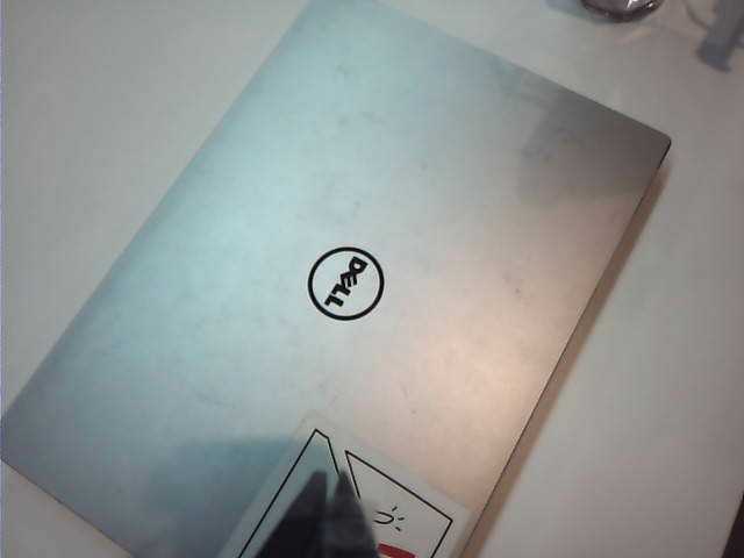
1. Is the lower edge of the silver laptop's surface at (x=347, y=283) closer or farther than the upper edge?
closer
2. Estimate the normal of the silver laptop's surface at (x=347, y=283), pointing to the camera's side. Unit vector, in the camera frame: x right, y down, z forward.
(-0.05, -0.26, -0.96)
